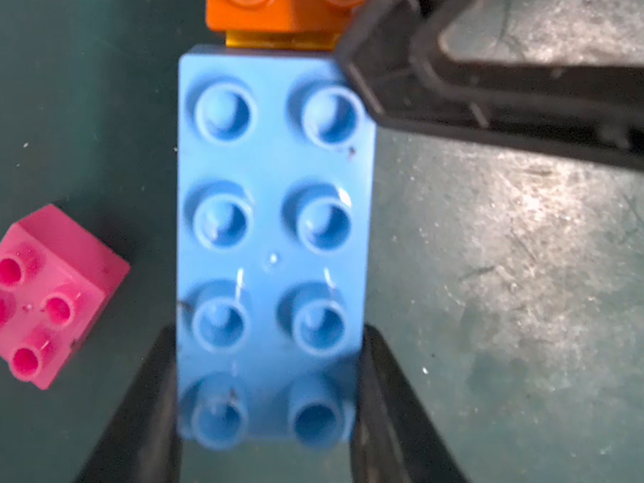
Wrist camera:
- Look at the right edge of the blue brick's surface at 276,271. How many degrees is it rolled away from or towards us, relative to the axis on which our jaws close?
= 0 degrees
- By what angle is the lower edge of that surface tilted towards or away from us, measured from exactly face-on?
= 24 degrees away
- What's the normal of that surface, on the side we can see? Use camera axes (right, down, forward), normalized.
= x=0.11, y=0.36, z=-0.93
